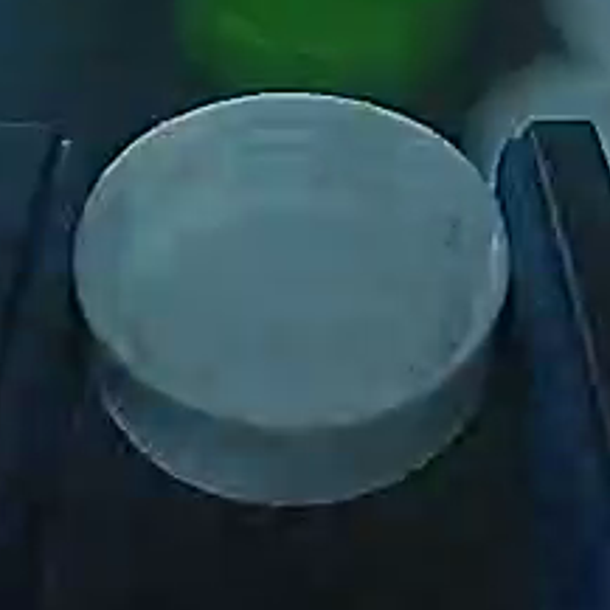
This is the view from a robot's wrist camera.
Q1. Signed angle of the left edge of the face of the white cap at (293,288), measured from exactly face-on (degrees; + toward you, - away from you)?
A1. -4

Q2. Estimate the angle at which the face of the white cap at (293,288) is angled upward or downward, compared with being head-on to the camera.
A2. up by 40°

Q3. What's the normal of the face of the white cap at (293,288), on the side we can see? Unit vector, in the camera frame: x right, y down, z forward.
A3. [-0.05, -0.63, -0.77]

